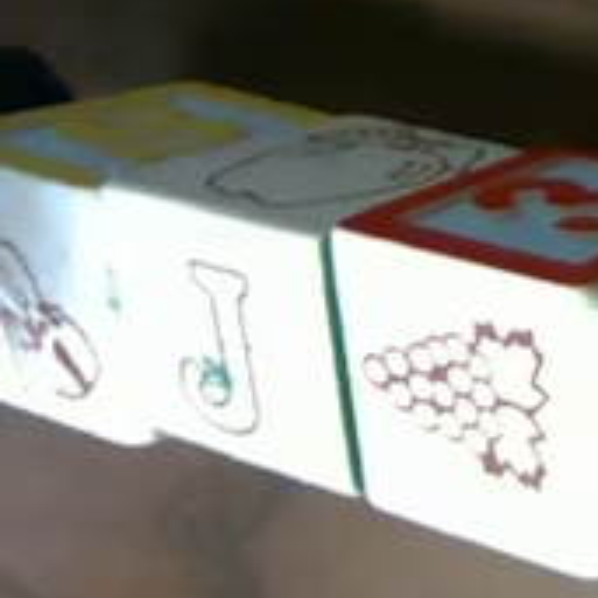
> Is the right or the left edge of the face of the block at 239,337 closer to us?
Right
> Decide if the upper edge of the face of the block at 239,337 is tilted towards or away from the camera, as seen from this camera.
Towards
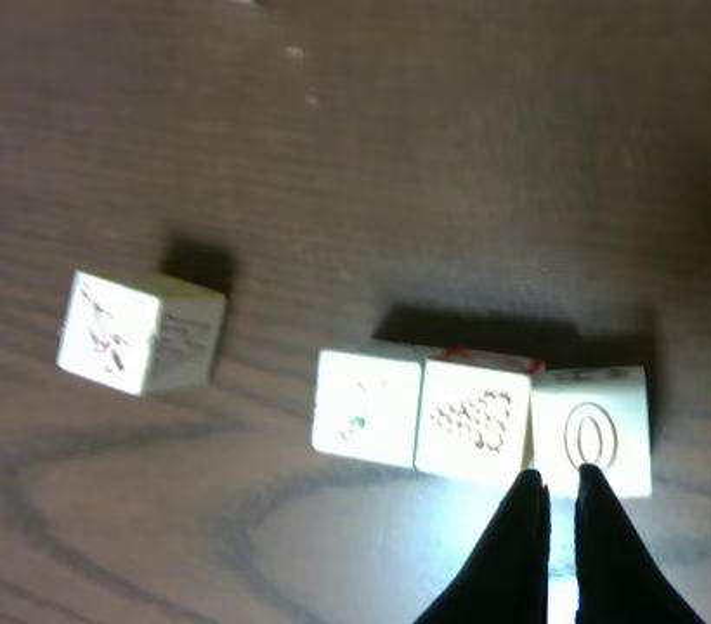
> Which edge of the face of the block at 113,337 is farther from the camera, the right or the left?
Left
